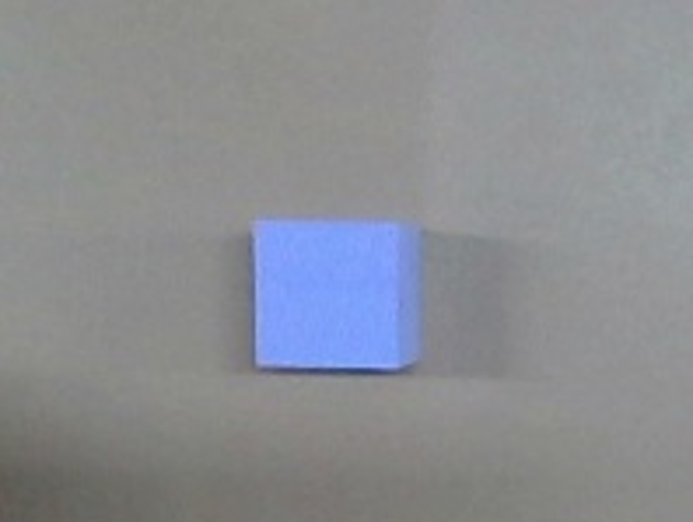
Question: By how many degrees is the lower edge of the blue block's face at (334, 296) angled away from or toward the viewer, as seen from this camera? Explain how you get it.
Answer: Normal (right, down, forward): [-0.18, 0.03, -0.98]
Result: 3 degrees away

